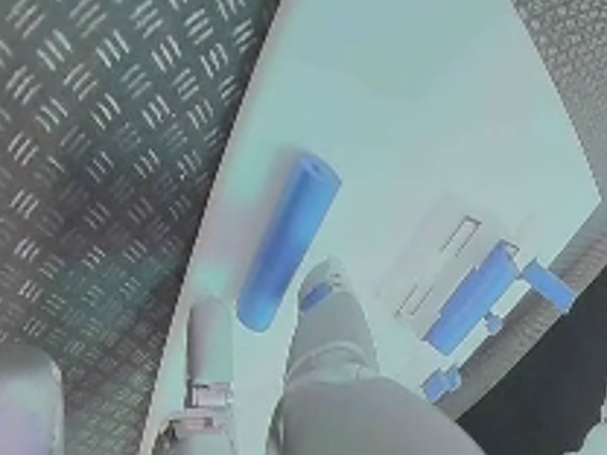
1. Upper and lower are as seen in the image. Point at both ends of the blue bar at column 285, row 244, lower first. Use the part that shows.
column 247, row 325 and column 324, row 163
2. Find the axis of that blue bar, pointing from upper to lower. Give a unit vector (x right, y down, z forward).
(-0.47, 0.77, 0.43)
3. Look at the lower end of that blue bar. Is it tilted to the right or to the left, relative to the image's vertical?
left
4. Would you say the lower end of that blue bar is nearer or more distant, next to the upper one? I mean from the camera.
more distant
